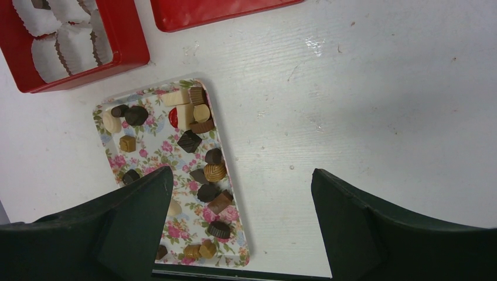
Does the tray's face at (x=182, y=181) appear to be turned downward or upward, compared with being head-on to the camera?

Down

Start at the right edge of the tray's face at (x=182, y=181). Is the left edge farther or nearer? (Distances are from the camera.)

Farther

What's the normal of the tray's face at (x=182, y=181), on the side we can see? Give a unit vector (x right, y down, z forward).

(-0.30, 0.28, -0.91)

